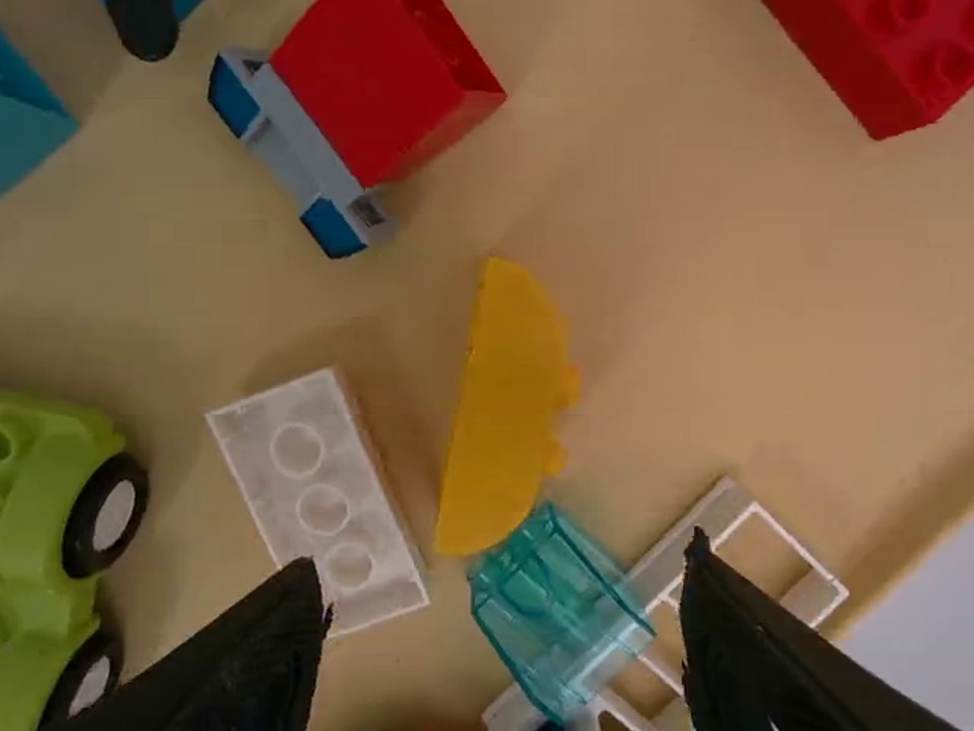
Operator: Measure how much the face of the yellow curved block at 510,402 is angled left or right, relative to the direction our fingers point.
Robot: 7° right.
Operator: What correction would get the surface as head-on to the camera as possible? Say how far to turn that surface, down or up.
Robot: Turn it 10° up.
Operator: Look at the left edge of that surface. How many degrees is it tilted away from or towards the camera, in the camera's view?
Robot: 7° towards the camera.
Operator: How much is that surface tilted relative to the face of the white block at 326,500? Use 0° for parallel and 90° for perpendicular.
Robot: 1°.
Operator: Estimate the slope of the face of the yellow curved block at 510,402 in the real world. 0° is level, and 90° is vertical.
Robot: 5°.
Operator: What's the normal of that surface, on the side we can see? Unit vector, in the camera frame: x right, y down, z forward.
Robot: (0.08, 0.10, -0.99)
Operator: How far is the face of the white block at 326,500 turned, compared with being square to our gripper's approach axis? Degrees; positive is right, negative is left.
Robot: 6
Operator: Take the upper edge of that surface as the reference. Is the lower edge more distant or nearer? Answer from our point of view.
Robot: More distant.
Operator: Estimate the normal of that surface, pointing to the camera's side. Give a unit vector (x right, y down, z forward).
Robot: (0.08, 0.09, -0.99)
